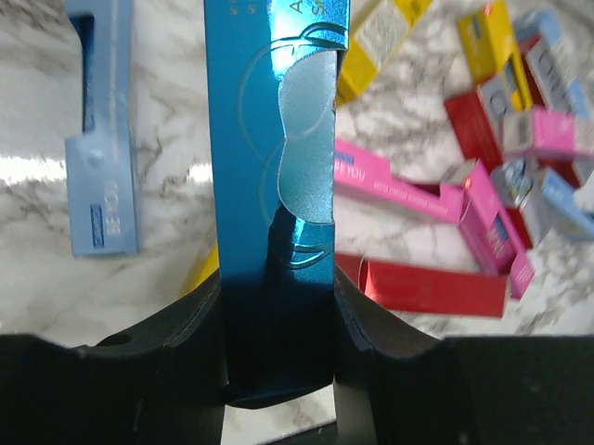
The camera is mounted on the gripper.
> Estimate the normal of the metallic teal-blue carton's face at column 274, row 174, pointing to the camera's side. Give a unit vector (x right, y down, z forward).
[0.17, 0.16, -0.97]
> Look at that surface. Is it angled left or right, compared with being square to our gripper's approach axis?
Right
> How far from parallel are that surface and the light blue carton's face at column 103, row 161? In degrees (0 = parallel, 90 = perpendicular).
15 deg
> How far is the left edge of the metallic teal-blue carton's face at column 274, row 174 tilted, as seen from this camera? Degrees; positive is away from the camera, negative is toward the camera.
-6
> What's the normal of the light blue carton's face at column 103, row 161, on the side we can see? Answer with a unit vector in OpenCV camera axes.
[0.39, 0.03, -0.92]
